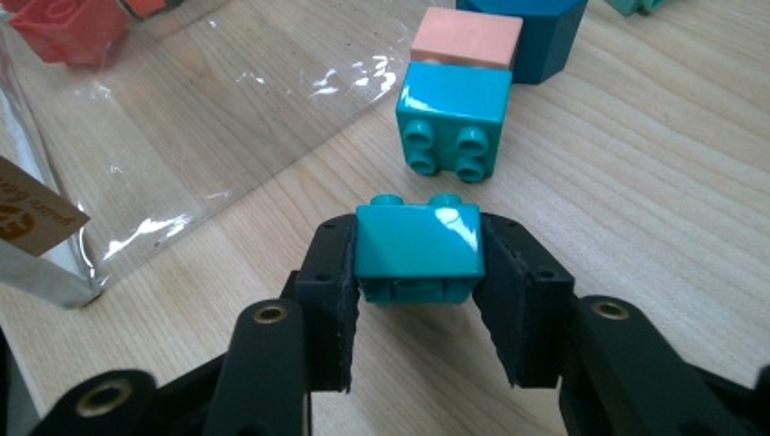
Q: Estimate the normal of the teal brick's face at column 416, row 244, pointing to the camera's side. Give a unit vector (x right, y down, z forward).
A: x=-0.05, y=-0.35, z=-0.94
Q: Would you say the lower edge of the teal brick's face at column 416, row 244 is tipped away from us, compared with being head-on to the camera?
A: no
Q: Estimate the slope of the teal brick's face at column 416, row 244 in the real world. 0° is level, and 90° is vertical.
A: 6 deg
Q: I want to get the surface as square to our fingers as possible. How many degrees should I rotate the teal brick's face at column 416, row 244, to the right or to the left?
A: turn it to the right by 4 deg
